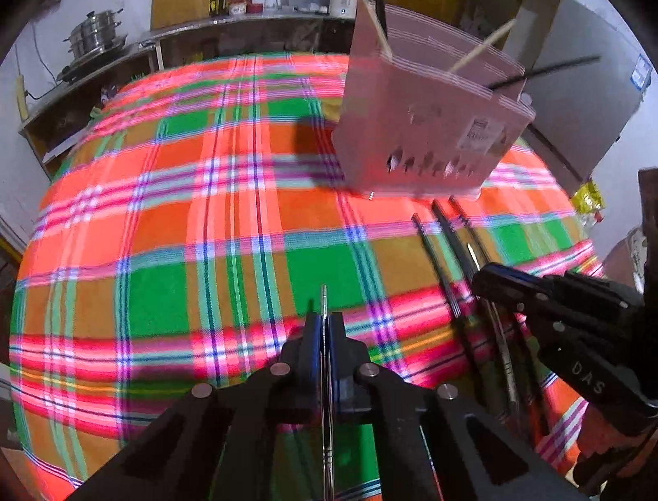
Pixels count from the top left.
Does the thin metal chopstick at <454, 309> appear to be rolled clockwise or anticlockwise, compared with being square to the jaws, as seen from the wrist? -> anticlockwise
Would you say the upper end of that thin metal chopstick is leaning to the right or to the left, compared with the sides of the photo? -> left
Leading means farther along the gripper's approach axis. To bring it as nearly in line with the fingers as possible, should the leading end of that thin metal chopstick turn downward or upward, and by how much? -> turn it 48 degrees down
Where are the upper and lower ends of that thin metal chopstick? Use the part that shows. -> <412, 214> and <484, 407>
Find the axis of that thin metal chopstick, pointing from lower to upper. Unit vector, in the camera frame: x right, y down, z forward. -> (-0.26, -0.86, 0.44)
